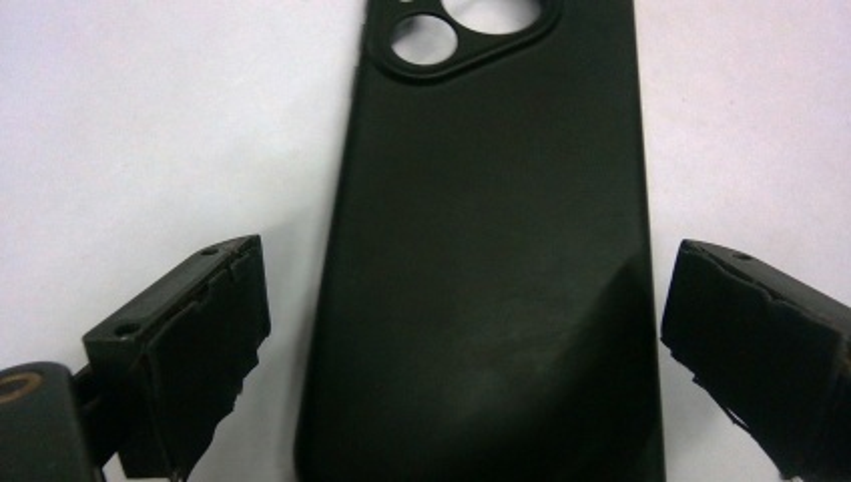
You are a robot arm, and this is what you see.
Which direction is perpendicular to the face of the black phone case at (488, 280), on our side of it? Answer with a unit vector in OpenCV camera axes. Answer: (0.02, -0.25, -0.97)
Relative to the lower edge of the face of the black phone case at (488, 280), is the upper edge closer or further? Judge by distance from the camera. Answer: further
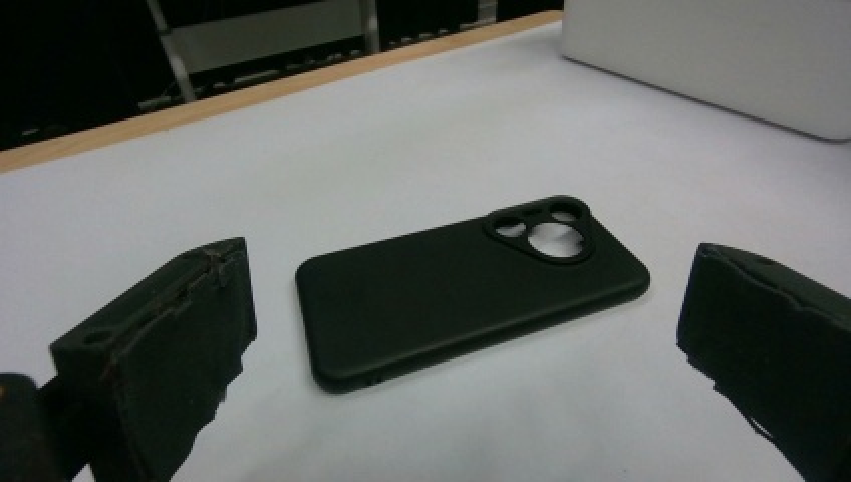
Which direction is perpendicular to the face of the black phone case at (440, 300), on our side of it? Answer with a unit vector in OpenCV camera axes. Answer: (-0.01, -0.75, -0.66)
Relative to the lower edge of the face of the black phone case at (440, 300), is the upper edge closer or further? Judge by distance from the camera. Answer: further
